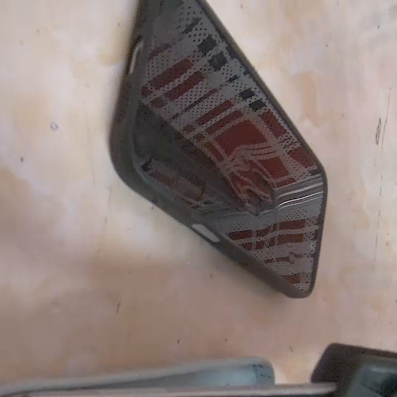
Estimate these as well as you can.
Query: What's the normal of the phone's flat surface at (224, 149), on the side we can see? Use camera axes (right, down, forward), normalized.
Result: x=0.78, y=-0.13, z=-0.61
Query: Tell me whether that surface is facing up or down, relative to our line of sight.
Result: Up.
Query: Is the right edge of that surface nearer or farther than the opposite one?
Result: Farther.
